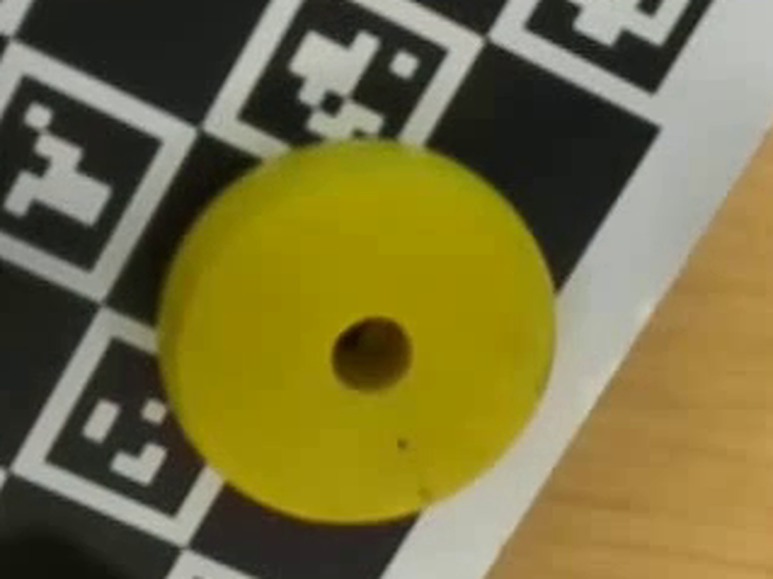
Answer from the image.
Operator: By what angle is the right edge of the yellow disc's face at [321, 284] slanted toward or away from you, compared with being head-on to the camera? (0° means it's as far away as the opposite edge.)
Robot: Away by 11°
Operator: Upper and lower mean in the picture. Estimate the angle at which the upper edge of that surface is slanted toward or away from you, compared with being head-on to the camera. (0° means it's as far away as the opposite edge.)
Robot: Toward by 23°
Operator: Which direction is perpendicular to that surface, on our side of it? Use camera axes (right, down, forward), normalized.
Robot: (0.20, 0.38, -0.90)
